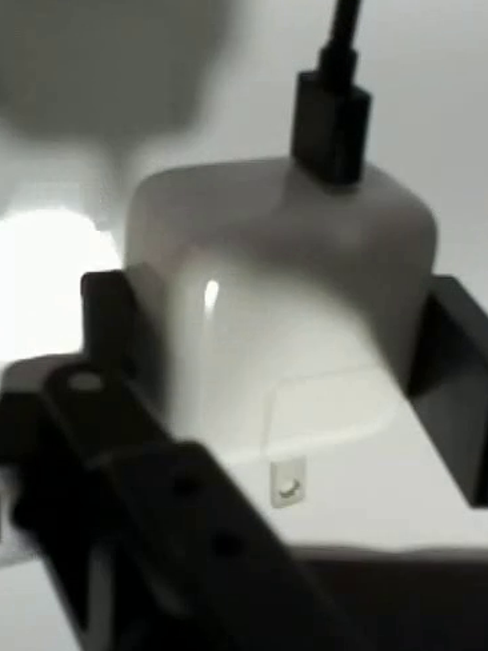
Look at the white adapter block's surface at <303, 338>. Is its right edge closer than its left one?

no

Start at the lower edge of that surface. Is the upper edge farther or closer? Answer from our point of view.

closer

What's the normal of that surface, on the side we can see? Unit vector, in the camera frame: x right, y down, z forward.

(0.44, 0.38, -0.82)

